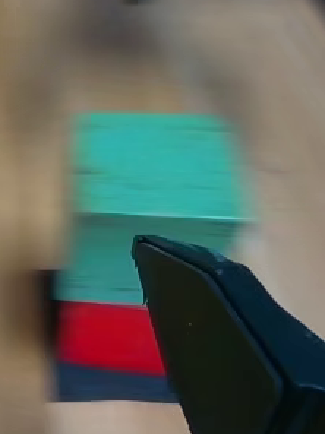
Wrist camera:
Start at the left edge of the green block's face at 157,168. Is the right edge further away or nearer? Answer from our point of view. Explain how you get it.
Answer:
Normal (right, down, forward): x=0.20, y=-0.66, z=-0.72
Result: Further away
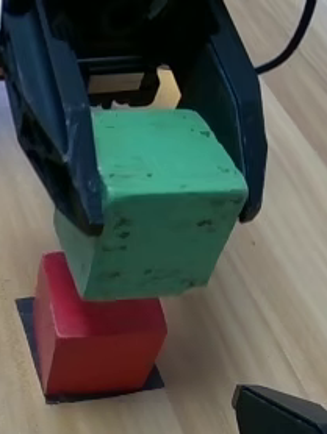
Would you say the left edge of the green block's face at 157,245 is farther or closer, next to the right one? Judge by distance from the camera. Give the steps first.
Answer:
Normal (right, down, forward): x=0.27, y=0.64, z=-0.72
Result: Closer
